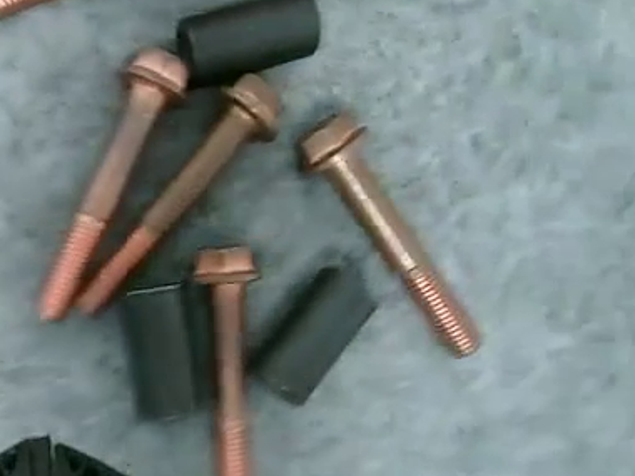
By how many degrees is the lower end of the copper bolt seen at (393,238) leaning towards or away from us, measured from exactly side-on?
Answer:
away by 17 deg
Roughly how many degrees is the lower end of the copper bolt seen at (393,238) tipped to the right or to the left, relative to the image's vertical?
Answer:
right by 35 deg
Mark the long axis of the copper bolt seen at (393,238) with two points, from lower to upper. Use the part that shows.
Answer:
(473,353) and (316,127)
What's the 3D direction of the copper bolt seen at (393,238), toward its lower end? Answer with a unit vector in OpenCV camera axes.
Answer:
[0.56, 0.80, 0.23]
